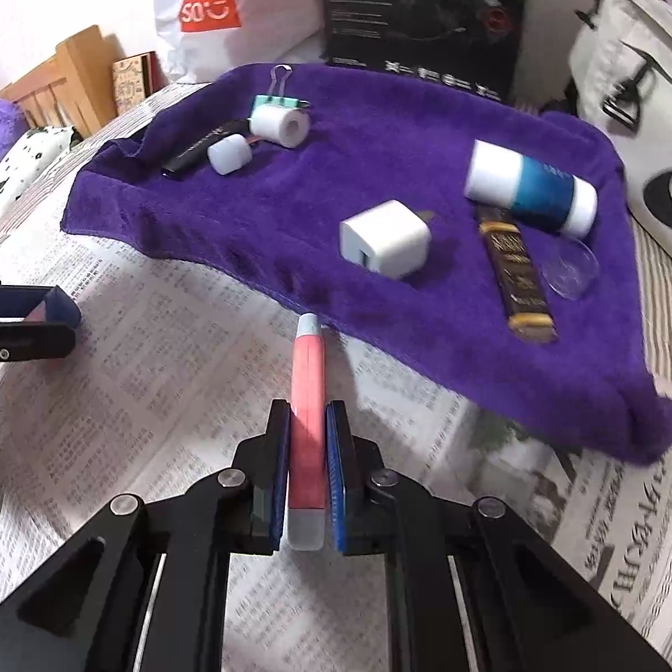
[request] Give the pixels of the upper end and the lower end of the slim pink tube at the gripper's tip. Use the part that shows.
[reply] (308,314) and (307,550)
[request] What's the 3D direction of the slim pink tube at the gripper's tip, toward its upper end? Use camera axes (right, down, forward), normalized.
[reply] [-0.04, -0.81, 0.58]
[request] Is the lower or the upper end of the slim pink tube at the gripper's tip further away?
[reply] upper
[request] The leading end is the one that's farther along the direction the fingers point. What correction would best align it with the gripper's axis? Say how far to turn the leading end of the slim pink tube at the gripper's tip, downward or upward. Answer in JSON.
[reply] {"turn": "down", "degrees": 38}
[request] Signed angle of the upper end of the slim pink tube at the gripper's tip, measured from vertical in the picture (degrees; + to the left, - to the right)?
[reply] 0
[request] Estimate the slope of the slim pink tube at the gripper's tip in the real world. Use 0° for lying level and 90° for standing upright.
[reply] 5°
